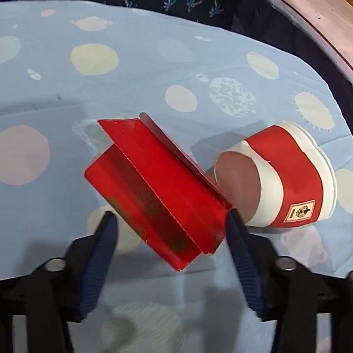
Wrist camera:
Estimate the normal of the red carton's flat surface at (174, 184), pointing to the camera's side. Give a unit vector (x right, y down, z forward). (0.55, -0.55, -0.63)
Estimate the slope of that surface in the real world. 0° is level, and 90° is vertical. 22 degrees
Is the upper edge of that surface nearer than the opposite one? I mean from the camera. no
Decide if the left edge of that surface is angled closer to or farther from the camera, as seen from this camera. closer
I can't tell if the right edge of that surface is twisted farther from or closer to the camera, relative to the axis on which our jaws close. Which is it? farther
